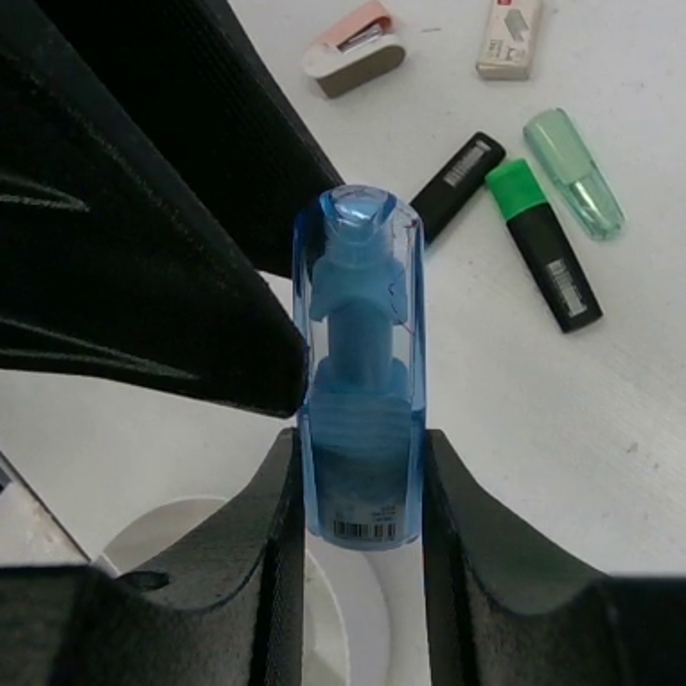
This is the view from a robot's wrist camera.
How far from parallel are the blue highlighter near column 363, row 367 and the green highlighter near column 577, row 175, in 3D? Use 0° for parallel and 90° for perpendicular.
54 deg
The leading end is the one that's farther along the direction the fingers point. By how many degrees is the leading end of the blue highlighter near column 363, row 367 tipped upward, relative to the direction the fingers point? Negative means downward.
73
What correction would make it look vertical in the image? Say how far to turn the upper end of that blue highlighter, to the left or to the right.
turn it left by 1 deg
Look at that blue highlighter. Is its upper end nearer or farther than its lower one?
nearer
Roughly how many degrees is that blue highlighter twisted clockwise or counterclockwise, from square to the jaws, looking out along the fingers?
CW by 1 deg
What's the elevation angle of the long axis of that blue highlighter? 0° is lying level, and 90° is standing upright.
43 deg
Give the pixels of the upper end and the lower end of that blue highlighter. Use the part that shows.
column 365, row 187 and column 362, row 550
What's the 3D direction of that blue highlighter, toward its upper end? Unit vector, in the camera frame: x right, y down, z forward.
[-0.01, -0.84, -0.54]
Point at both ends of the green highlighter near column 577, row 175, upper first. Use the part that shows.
column 538, row 114 and column 615, row 236
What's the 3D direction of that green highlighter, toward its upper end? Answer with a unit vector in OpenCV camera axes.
[-0.43, -0.87, 0.25]
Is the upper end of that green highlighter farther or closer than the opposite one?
farther
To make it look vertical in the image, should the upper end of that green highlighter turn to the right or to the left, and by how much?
turn it right by 32 deg
